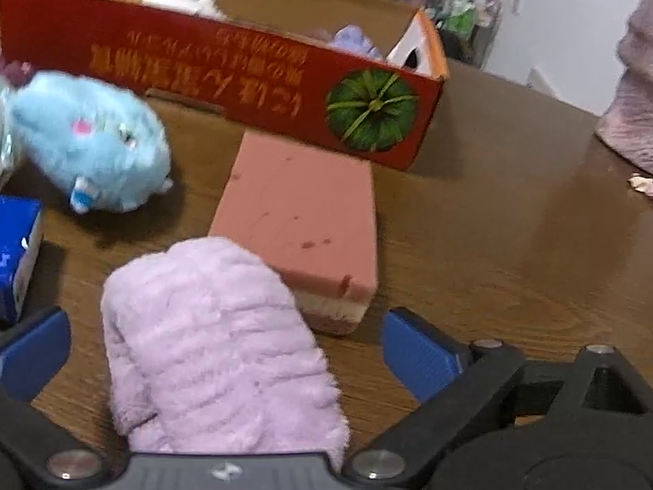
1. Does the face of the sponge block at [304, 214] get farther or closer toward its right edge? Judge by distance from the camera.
Farther.
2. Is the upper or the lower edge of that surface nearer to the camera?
Lower.
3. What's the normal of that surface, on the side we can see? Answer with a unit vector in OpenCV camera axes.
[0.26, -0.74, -0.62]
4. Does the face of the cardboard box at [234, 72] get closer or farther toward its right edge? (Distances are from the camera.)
Closer.
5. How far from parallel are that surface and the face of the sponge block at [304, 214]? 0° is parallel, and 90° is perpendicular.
88 deg.
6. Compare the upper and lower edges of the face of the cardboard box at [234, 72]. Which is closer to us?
Upper.
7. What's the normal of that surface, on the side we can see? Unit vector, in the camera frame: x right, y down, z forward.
[-0.14, 0.64, -0.76]
